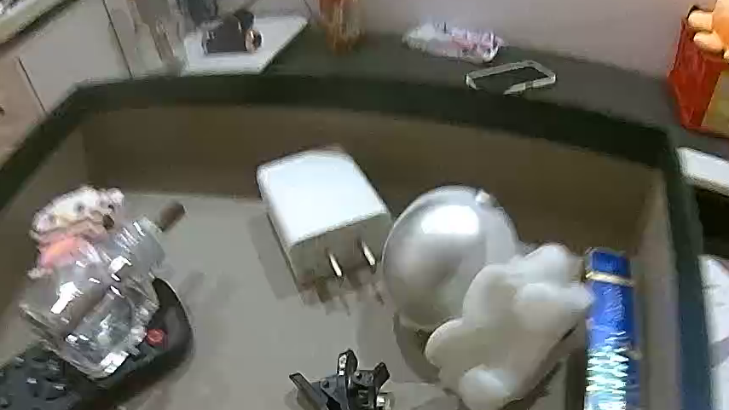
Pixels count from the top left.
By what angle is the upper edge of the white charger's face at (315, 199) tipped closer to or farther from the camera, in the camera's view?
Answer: farther by 49 degrees
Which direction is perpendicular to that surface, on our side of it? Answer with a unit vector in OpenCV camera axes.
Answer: [-0.08, -0.74, -0.67]
